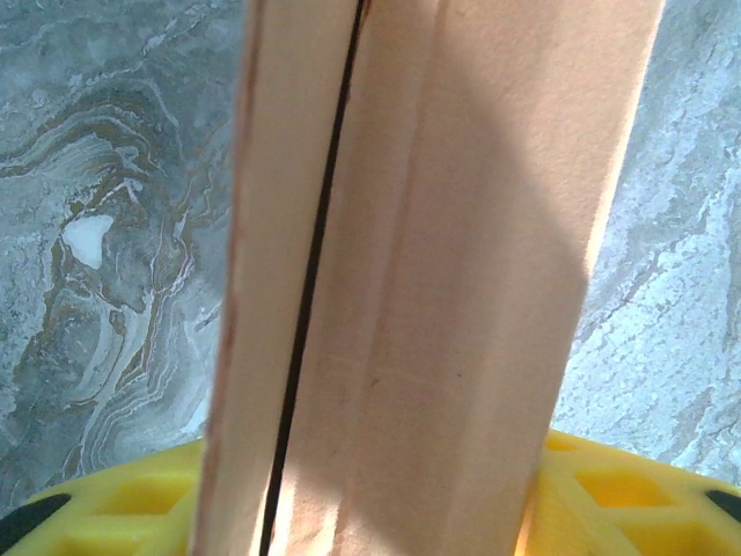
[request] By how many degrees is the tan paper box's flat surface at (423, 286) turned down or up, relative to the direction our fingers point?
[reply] 16 degrees up.
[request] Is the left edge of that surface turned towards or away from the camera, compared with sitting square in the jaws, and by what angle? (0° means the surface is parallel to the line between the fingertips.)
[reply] 7 degrees away from the camera.
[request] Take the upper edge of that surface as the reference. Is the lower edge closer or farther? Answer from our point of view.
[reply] Farther.
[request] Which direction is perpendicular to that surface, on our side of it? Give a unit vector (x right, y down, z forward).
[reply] x=-0.14, y=0.16, z=-0.98
